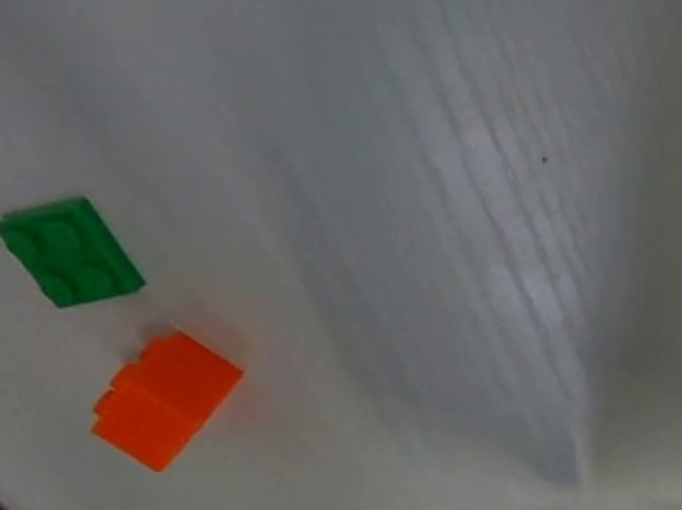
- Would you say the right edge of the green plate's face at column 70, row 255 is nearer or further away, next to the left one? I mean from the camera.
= nearer
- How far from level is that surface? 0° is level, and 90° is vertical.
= 6 degrees
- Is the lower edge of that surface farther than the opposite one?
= yes
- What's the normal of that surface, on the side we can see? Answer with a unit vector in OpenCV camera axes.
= x=-0.29, y=0.43, z=-0.85
